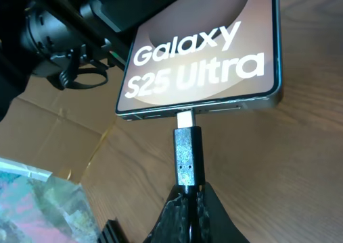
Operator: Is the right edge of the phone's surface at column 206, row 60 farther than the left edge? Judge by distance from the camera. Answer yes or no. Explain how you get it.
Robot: Normal (right, down, forward): [-0.53, -0.35, -0.77]
Result: No
